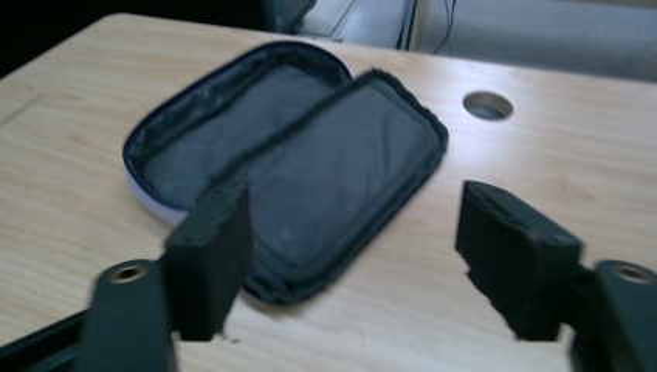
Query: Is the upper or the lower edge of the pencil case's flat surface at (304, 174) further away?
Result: the upper edge
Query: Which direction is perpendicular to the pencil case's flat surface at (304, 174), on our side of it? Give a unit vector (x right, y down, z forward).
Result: x=-0.05, y=-0.62, z=-0.78
